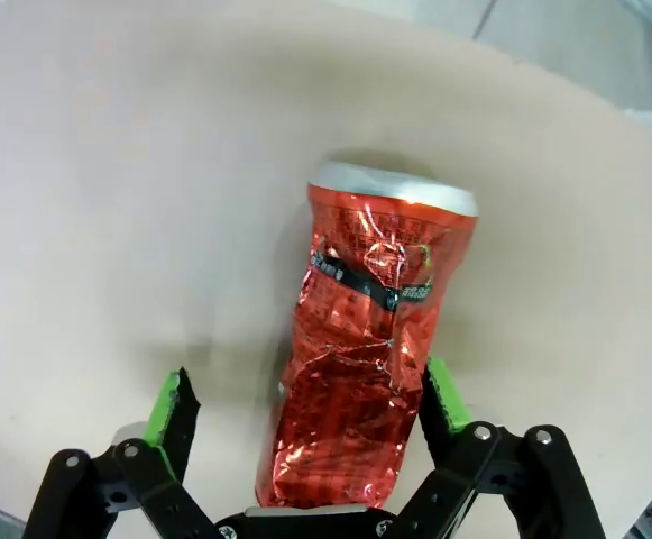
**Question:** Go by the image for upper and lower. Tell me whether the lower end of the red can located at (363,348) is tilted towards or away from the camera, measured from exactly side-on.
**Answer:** away

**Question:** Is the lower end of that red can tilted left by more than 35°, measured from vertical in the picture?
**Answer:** no

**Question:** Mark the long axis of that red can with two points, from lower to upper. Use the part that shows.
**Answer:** (316,522) and (398,171)

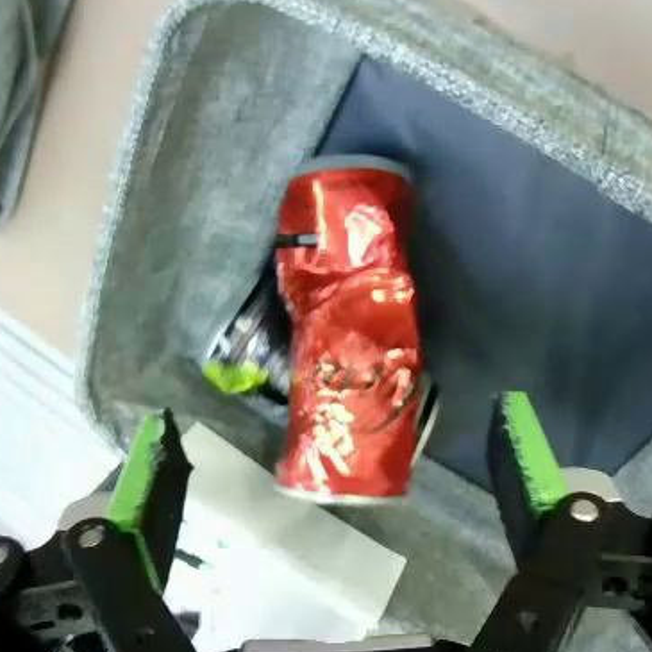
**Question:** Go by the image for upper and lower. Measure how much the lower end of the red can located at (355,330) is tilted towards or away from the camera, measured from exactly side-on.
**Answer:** towards by 2°

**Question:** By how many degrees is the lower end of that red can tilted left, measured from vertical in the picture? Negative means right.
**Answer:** -3

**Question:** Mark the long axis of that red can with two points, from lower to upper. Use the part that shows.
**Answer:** (361,502) and (346,157)

